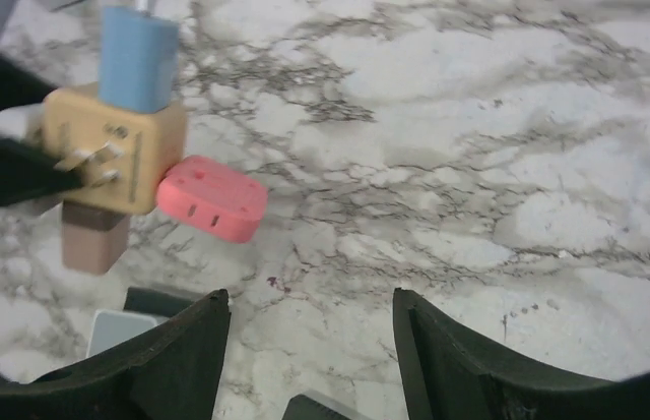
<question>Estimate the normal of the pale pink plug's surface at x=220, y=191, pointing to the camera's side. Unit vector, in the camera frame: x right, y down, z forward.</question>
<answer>x=0.40, y=-0.78, z=-0.48</answer>
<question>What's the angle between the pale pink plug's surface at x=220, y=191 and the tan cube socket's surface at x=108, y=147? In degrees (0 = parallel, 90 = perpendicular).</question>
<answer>78°</answer>
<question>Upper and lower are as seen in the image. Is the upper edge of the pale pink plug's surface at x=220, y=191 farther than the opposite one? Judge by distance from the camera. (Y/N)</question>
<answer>Y</answer>
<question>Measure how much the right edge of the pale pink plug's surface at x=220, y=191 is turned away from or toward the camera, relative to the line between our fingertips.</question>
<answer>25° away</answer>
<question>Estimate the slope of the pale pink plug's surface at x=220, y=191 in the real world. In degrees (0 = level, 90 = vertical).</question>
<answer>58°</answer>
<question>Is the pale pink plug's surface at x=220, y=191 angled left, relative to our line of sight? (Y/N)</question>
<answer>N</answer>
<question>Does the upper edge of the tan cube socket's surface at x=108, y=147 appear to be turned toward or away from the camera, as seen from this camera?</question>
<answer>Toward</answer>
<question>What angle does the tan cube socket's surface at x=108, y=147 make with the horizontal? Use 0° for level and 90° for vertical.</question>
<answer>40°</answer>
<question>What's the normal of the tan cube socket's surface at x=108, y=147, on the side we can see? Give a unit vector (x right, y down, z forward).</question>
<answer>x=0.05, y=0.33, z=-0.94</answer>
